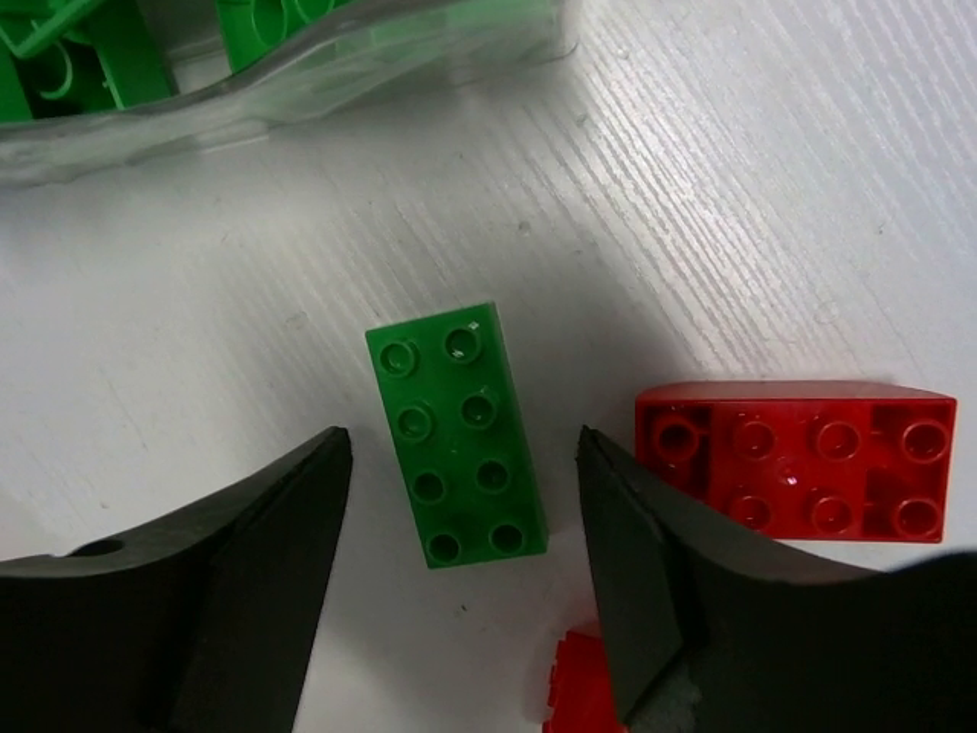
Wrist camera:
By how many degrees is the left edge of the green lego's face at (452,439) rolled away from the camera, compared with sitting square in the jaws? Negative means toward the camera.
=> 6
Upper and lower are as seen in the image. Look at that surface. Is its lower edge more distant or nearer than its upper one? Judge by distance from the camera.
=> more distant
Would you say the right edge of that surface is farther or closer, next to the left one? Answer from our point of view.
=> closer
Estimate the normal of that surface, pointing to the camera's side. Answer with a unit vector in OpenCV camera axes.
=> (-0.11, 0.10, -0.99)
